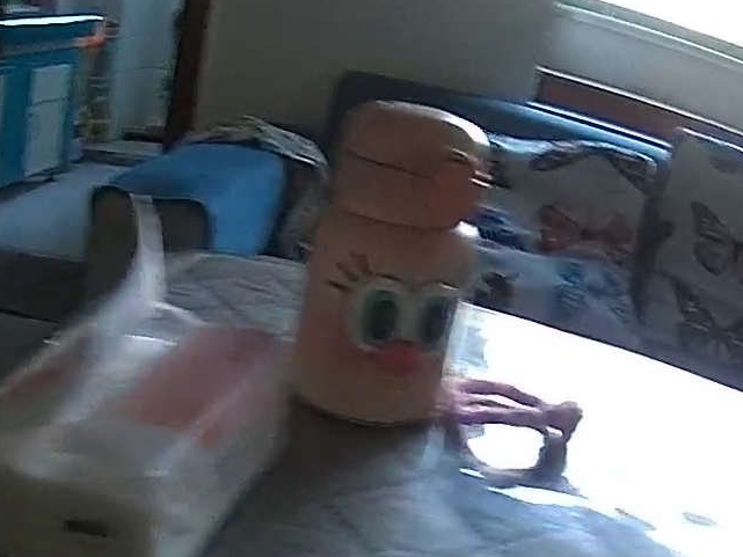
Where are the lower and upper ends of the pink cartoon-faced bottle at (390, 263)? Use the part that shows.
(358, 421) and (424, 107)
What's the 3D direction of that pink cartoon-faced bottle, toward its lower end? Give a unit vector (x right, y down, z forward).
(-0.19, 0.96, 0.20)
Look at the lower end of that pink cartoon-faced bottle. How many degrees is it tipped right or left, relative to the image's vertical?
left by 12 degrees
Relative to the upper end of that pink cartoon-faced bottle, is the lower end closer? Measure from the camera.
no
